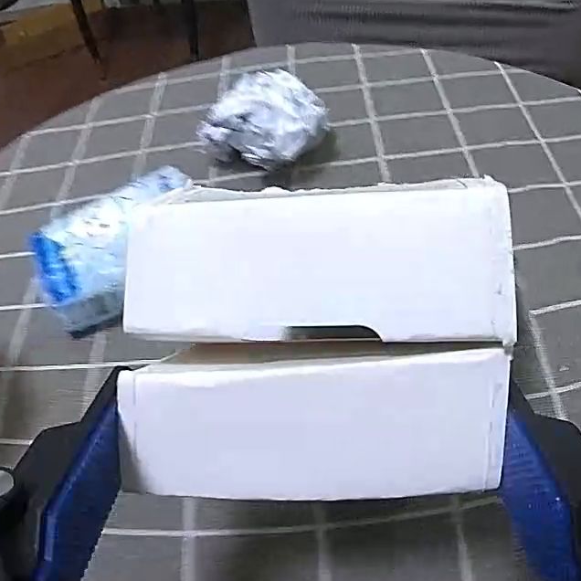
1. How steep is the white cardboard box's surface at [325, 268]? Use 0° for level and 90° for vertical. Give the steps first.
Normal (right, down, forward): [-0.18, -0.06, -0.98]
Up: [-0.14, -0.61, -0.78]
Result: 34°
